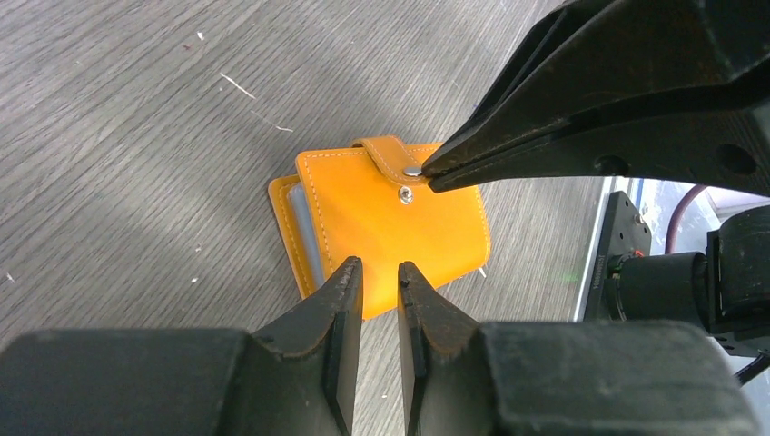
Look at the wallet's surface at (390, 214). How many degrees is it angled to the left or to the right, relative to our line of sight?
To the right by 33 deg.

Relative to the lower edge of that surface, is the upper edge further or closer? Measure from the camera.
Further.

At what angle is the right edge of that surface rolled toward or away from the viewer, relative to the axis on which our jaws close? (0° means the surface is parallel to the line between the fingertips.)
Away from the viewer by 31 deg.

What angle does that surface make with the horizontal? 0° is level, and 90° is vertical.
6 deg.

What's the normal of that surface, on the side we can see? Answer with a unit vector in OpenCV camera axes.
x=0.51, y=-0.23, z=-0.83

